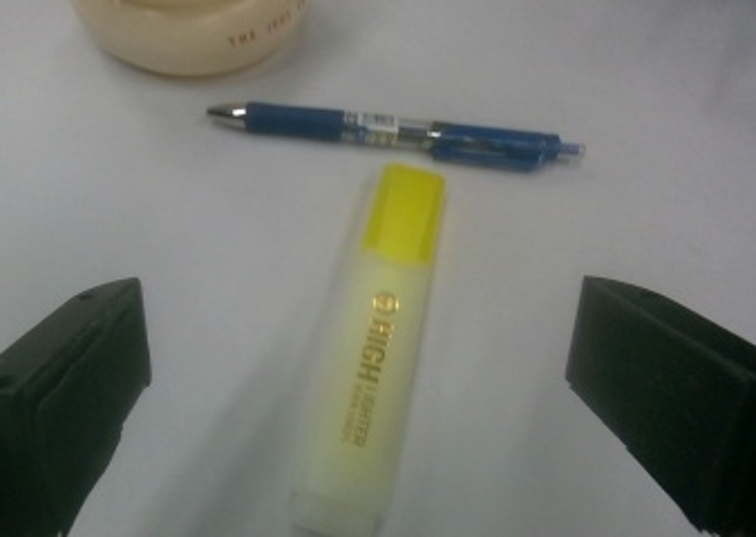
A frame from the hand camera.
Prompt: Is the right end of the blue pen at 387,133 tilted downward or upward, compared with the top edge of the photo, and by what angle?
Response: 7° down.

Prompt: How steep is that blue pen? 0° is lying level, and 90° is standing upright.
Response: 0°.

